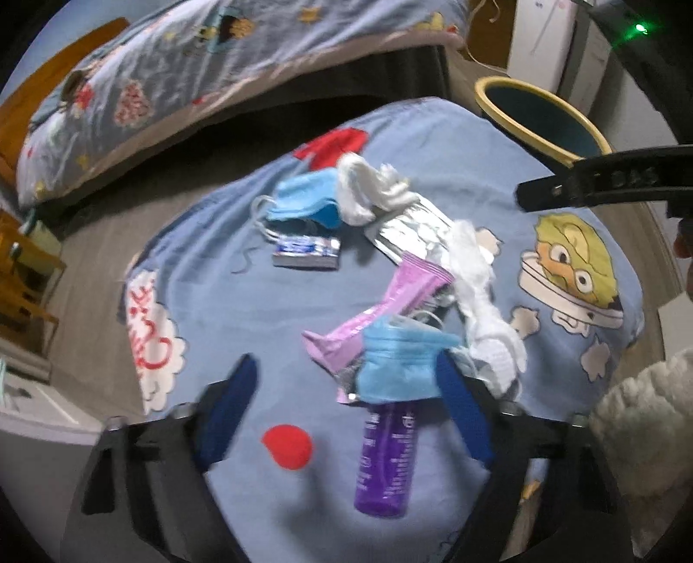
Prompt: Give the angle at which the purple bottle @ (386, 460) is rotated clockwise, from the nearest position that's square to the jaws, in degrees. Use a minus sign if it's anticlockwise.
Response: 7

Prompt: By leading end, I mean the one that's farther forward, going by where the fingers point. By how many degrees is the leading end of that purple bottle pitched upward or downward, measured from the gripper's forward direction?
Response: Up by 51°.

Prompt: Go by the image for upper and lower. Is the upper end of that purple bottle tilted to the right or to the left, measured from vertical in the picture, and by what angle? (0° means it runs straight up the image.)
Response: Right by 7°.

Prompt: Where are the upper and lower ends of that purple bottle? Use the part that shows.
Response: (392, 401) and (378, 518)

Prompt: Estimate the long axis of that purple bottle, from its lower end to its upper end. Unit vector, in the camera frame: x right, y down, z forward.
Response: x=0.10, y=-0.90, z=0.42

